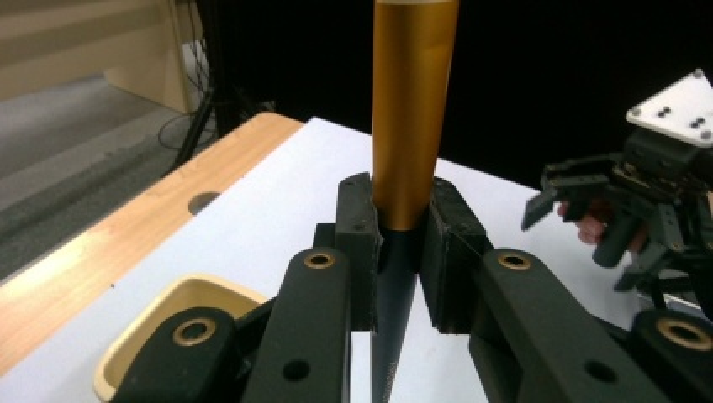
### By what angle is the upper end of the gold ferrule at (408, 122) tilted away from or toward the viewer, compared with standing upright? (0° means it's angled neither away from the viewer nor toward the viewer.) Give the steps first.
Ends: upper (417, 0); lower (399, 229)
Axis, lower to upper (right, down, forward): (0.00, -0.82, -0.57)
Up: (0.11, -0.74, -0.66)
Result: Away by 5 degrees.

